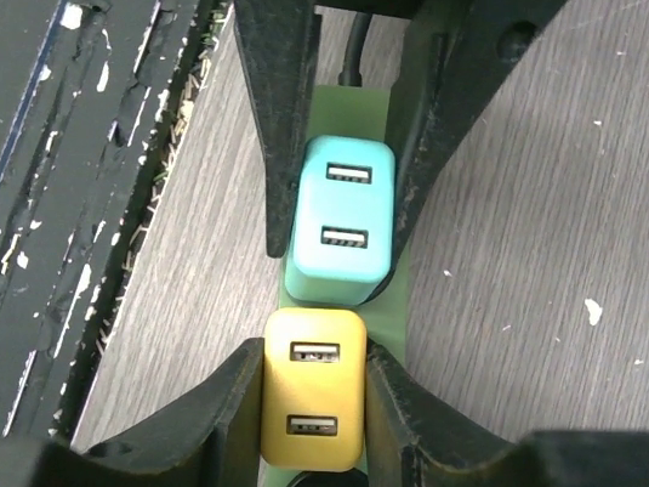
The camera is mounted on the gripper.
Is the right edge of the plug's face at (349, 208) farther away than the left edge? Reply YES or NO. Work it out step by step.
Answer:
Normal (right, down, forward): x=0.10, y=-0.27, z=-0.96
Result: YES
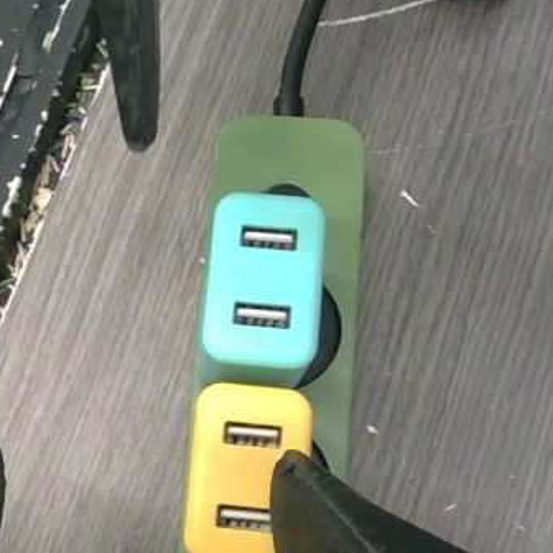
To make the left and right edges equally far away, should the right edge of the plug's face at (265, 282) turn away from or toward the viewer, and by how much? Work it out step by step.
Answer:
Normal (right, down, forward): x=0.09, y=-0.29, z=-0.95
Result: turn it 5° toward the viewer
